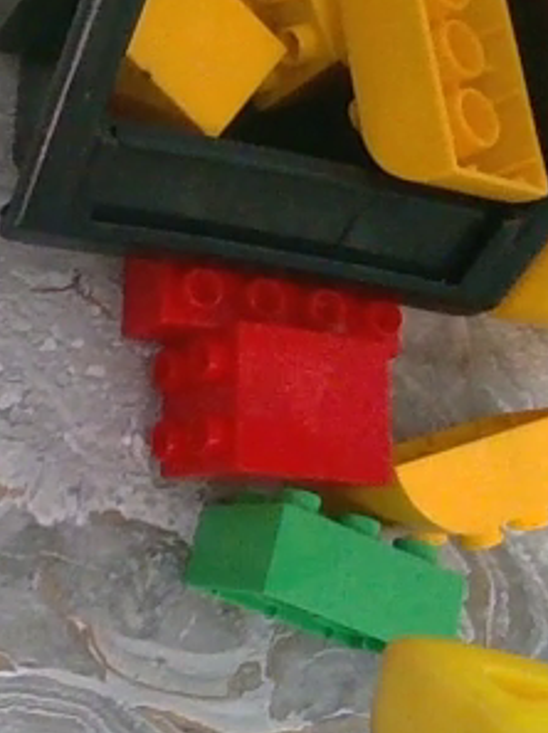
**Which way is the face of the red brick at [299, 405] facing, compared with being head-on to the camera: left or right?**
Right.

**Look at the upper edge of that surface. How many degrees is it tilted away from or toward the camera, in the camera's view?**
Away by 9°.

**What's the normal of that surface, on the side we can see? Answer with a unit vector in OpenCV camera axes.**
x=0.57, y=-0.16, z=-0.81

